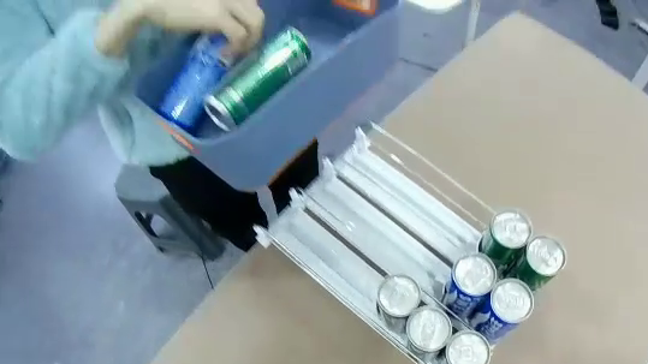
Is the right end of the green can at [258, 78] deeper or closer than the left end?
Deeper

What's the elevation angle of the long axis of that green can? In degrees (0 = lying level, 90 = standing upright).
1°

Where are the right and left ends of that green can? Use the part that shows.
[306, 40] and [212, 120]

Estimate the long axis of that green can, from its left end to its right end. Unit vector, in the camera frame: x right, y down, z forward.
x=0.65, y=-0.69, z=0.31

